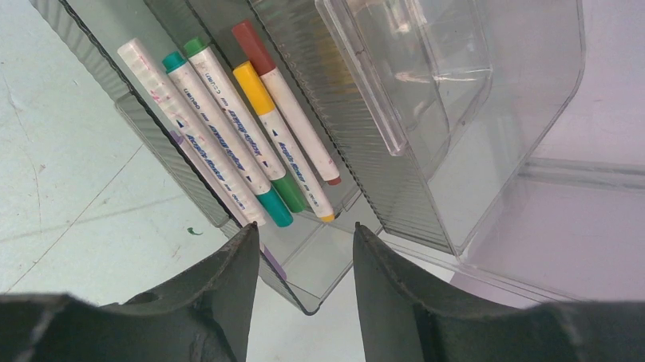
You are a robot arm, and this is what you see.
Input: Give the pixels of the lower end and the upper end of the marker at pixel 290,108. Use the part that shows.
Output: 336,184 and 239,23
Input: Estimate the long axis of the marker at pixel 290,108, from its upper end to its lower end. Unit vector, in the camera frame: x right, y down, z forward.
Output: (0.46, 0.74, 0.49)
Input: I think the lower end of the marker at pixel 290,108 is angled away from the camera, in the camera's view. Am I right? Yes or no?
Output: yes
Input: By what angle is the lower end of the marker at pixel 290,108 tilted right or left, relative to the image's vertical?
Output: right by 31 deg
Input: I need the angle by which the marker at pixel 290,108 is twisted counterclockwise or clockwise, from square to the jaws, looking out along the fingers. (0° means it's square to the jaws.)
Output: counterclockwise by 30 deg
